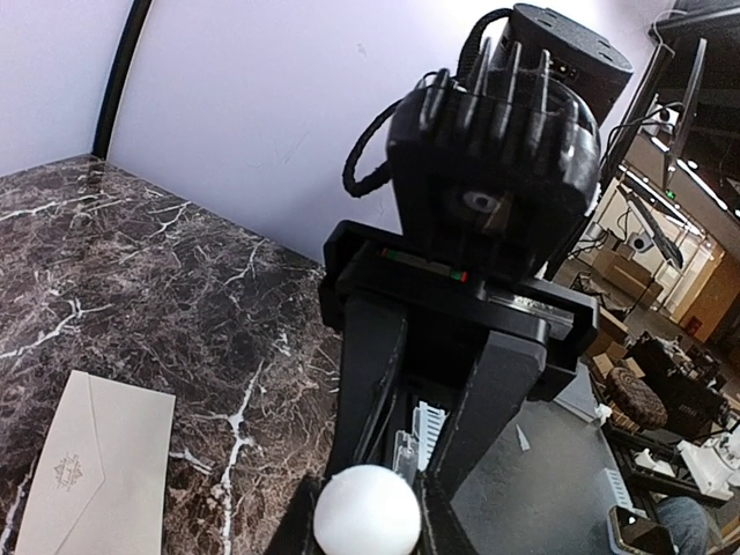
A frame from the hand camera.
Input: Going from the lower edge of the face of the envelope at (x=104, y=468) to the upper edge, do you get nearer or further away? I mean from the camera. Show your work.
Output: Normal (right, down, forward): [0.41, -0.81, -0.41]
Result: Further away.
